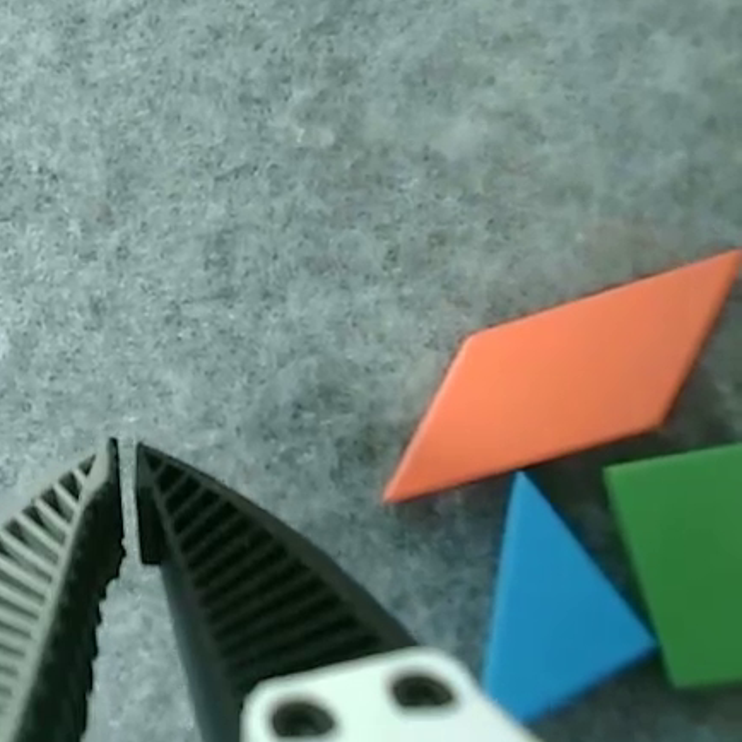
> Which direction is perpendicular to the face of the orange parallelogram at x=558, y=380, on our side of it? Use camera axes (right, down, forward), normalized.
(-0.19, -0.25, -0.95)
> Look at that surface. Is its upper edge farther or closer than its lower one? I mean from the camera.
Farther.
